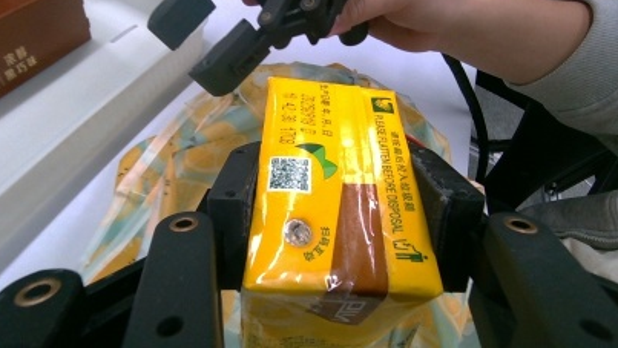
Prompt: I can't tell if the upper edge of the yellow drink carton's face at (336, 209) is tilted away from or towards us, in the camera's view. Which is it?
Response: away

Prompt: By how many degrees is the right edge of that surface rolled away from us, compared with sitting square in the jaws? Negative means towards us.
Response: 6

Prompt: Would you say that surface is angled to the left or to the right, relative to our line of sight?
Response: right

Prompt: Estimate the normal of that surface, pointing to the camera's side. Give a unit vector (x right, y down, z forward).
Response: (0.14, -0.55, -0.82)

